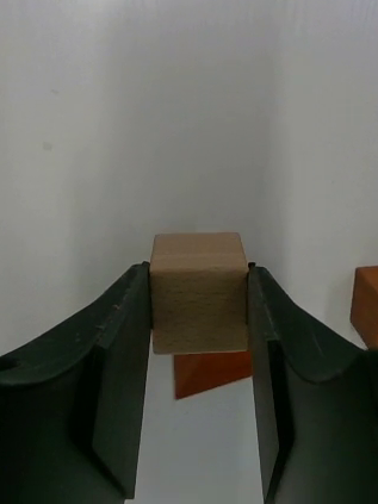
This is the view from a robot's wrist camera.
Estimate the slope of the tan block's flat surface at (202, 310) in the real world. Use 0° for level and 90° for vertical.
3°
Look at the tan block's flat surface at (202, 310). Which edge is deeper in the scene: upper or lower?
lower
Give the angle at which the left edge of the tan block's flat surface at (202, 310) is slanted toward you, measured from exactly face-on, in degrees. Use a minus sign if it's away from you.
2
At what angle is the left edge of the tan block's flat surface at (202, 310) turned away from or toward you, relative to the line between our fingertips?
toward by 3°
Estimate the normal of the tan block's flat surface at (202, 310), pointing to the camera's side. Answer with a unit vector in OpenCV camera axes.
x=0.00, y=0.44, z=-0.90
